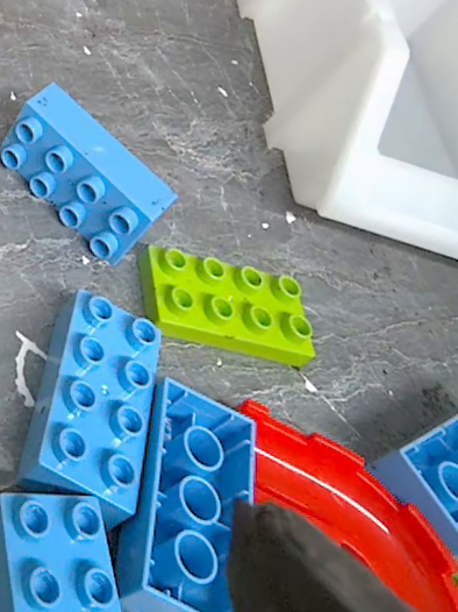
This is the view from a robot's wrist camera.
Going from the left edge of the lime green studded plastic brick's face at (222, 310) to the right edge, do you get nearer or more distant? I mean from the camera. More distant
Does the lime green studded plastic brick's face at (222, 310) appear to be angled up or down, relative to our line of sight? Up
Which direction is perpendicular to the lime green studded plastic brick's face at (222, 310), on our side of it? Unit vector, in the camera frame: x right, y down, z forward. x=0.54, y=-0.45, z=-0.71
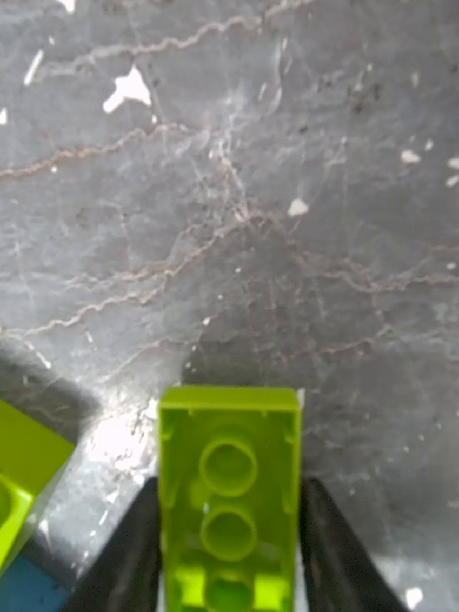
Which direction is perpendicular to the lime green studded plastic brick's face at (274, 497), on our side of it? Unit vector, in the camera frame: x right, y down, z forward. x=-0.06, y=0.04, z=-1.00
